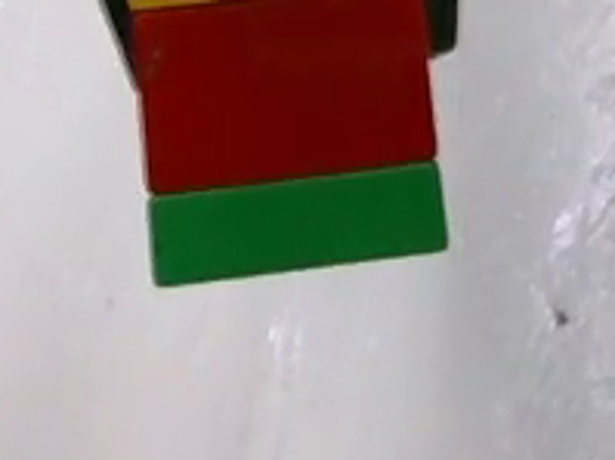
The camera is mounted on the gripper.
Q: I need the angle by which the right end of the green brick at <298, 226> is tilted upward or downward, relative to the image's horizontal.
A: upward by 8 deg
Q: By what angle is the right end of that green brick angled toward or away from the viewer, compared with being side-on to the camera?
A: toward the viewer by 3 deg
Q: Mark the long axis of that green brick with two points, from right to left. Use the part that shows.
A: <442, 204> and <151, 248>
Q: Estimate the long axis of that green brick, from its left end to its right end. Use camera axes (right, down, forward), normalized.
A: [0.99, -0.13, -0.04]
